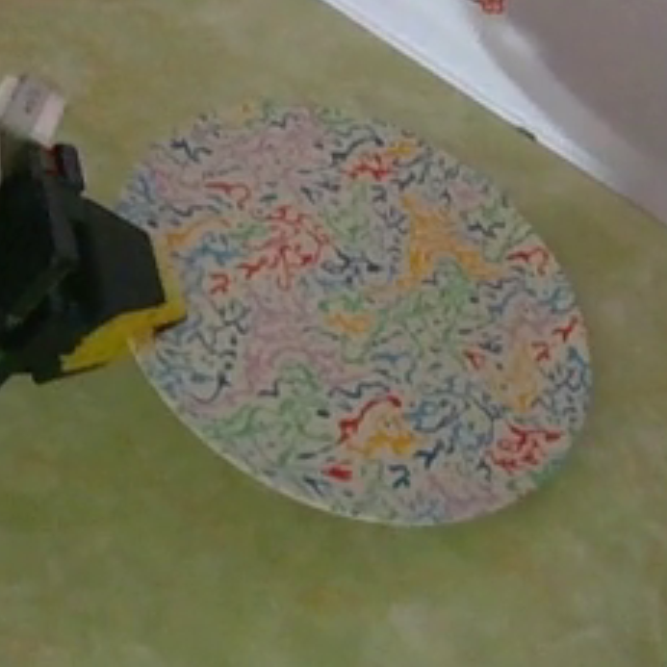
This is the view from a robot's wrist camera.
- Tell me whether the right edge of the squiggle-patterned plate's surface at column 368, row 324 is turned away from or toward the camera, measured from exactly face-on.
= away from the camera
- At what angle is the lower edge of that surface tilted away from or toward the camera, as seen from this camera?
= toward the camera by 37°
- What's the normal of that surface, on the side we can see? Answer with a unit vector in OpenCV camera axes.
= (0.32, -0.56, -0.77)
